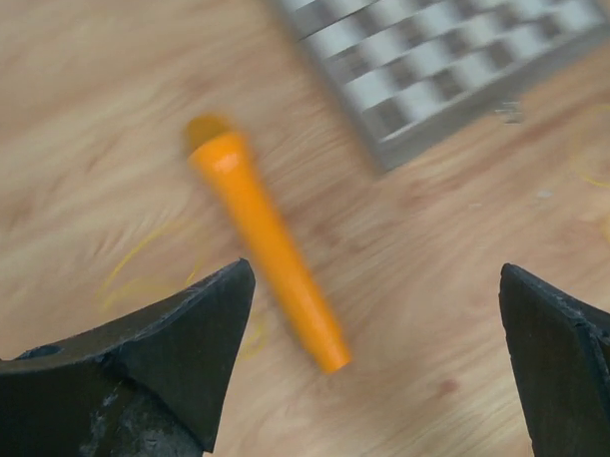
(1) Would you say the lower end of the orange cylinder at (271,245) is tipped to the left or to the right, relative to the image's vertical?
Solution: to the right
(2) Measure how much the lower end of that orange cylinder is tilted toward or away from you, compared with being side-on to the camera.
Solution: 7 degrees toward me
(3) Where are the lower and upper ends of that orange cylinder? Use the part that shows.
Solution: (339,368) and (201,117)
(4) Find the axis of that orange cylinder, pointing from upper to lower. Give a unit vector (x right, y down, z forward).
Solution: [0.48, 0.87, -0.11]
